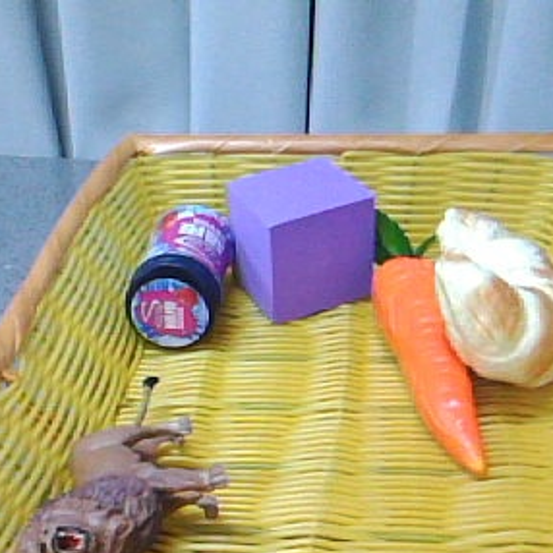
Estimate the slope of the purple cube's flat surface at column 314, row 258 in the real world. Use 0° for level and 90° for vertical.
88 deg

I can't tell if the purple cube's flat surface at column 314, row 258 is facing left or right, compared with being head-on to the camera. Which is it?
Right

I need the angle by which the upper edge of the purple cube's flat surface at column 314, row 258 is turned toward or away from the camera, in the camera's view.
29 deg toward

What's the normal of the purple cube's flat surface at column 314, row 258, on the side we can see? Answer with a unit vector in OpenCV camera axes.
x=0.42, y=0.45, z=-0.79

